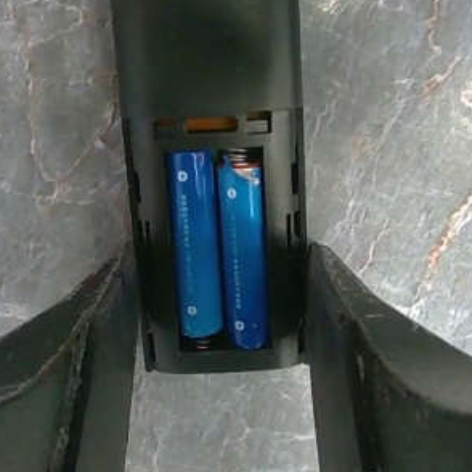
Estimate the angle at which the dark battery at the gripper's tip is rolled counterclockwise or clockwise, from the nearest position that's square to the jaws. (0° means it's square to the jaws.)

1° counterclockwise

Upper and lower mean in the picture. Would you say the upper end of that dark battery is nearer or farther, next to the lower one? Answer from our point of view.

nearer

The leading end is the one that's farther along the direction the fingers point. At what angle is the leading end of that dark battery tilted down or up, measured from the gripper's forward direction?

51° up

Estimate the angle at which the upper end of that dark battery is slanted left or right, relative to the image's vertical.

1° left

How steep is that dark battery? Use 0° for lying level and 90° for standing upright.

1°

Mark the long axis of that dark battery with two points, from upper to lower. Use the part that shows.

(243,149) and (245,349)

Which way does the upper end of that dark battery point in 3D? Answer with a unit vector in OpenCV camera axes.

[-0.02, -0.96, -0.27]

